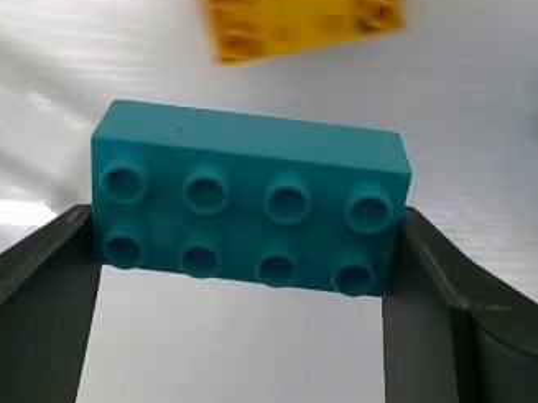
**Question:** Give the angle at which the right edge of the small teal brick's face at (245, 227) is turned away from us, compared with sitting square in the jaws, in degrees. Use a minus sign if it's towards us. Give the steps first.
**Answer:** Normal (right, down, forward): (-0.04, 0.46, -0.89)
Line between the fingertips: (1.00, 0.01, 0.03)
Result: -4

